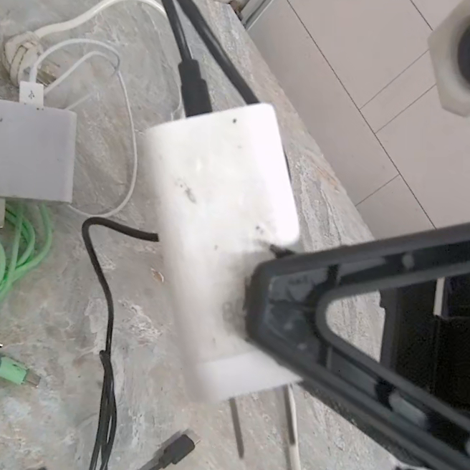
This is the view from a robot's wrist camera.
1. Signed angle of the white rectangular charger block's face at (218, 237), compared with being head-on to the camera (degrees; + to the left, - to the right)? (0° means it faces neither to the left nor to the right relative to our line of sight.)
-2
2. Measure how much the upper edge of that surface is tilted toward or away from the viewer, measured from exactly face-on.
2 degrees away from the viewer.
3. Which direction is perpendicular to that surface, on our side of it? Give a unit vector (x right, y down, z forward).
[0.07, -0.04, -1.00]
